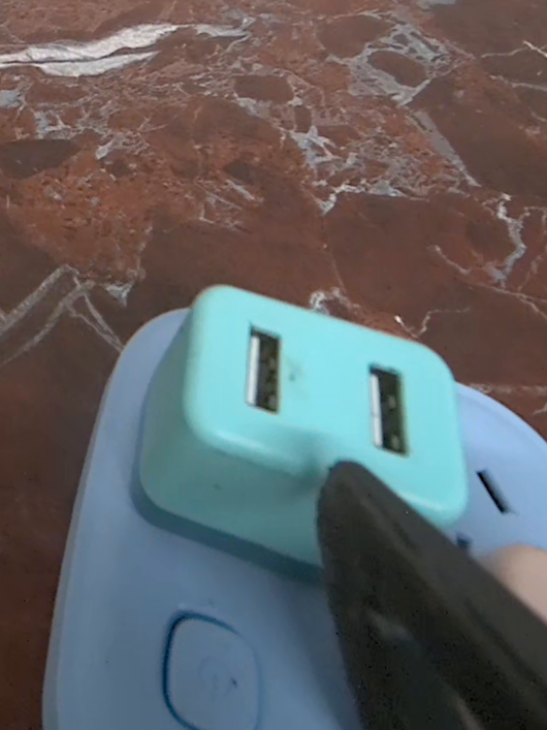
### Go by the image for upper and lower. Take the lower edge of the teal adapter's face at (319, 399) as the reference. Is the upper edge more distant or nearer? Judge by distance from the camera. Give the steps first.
Normal (right, down, forward): [0.33, -0.38, -0.86]
Result: more distant

